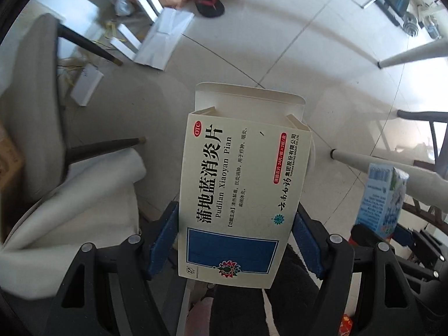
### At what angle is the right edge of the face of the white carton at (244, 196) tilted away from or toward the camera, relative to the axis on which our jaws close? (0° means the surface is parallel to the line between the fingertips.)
Toward by 3 deg

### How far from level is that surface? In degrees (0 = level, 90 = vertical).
8 deg

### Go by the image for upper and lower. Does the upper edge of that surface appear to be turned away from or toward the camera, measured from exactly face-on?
Toward

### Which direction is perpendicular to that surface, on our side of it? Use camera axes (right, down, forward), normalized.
[-0.10, 0.14, -0.99]

